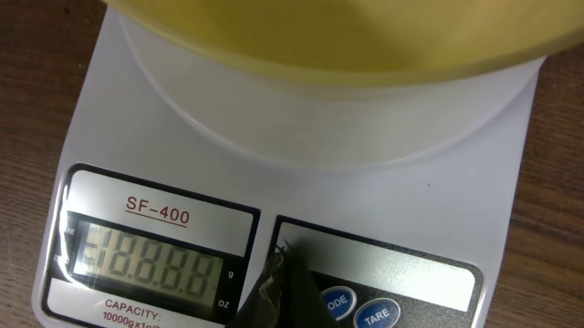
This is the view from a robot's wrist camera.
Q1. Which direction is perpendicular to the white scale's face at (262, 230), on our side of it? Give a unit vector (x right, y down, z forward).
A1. x=-0.06, y=0.00, z=-1.00

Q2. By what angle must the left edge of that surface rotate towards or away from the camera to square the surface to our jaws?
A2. turn it 4° towards the camera

